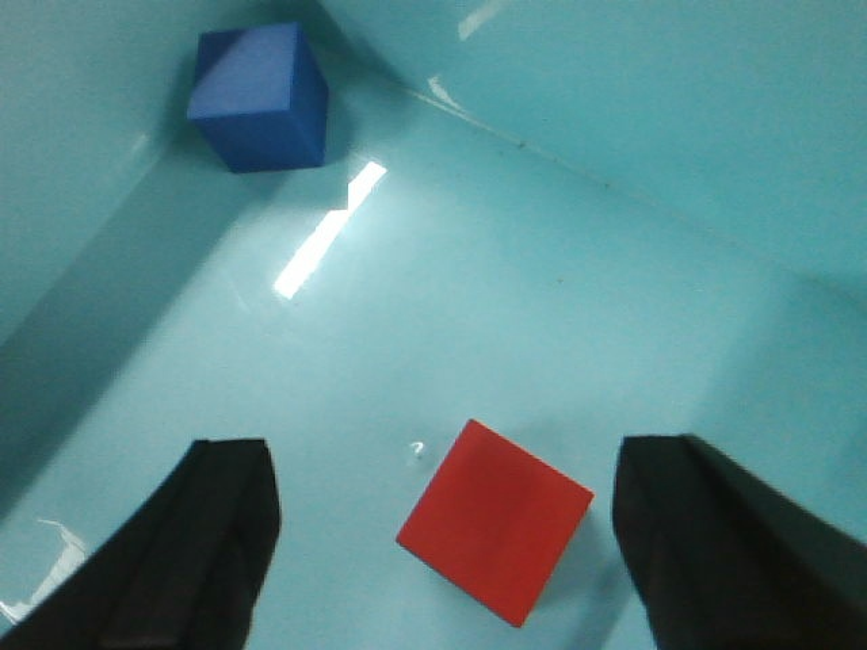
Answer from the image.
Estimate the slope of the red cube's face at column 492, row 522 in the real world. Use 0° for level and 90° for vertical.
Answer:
2 degrees
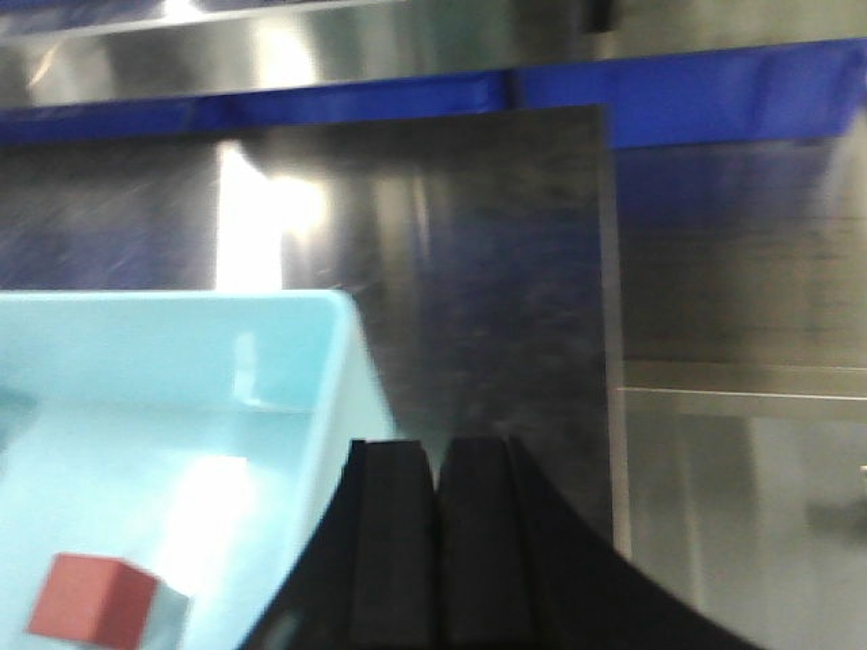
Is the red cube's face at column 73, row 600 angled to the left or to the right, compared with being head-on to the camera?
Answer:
to the left
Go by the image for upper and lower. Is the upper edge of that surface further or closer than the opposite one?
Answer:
further
